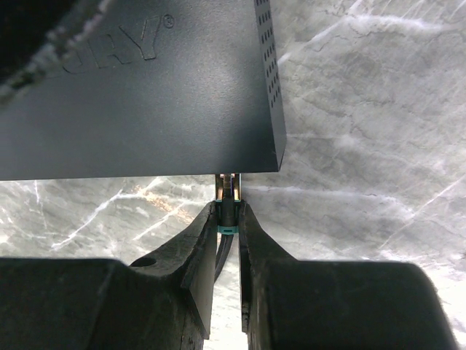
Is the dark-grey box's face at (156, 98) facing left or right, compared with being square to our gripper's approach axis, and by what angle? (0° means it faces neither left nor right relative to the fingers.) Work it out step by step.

Normal (right, down, forward): [-0.20, 0.54, -0.82]
Fingers: [0.02, -0.77, 0.64]
Result: Left by 10 deg.

